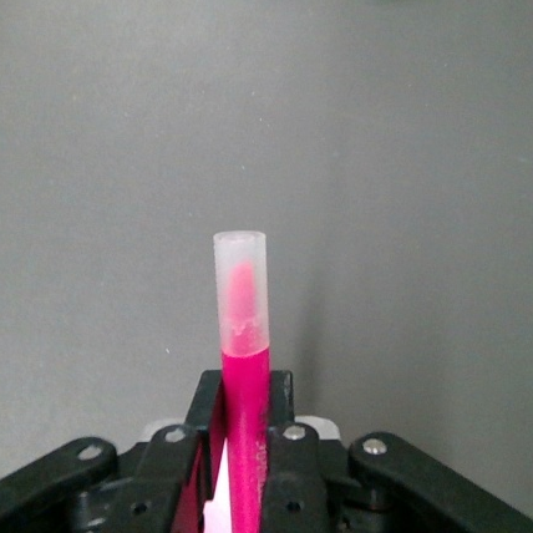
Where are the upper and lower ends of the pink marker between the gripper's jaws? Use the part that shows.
[241, 231] and [250, 532]
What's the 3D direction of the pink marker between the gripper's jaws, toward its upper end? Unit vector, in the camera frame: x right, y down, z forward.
[-0.02, -0.99, -0.16]
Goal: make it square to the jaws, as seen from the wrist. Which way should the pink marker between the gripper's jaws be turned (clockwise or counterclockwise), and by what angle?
0°
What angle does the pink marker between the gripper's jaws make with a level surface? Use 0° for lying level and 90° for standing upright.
26°
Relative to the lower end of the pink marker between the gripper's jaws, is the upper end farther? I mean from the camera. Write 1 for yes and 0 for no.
0
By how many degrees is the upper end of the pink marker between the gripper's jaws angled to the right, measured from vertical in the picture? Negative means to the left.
-2
